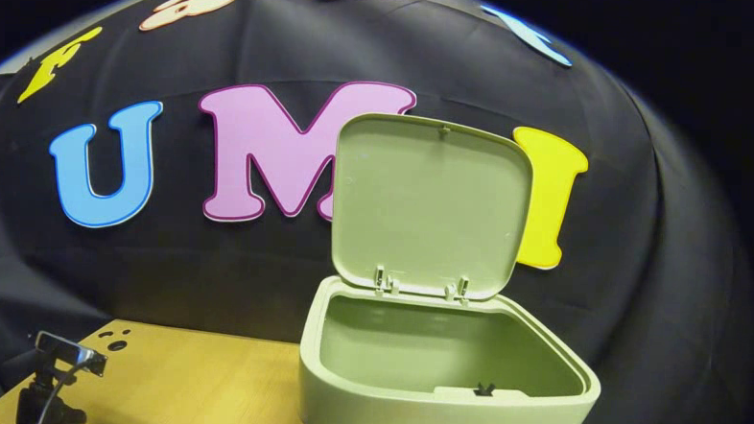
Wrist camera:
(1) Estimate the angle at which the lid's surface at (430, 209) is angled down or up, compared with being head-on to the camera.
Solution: Down by 7°
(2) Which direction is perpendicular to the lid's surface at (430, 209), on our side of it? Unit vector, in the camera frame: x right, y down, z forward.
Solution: [0.05, 0.13, -0.99]
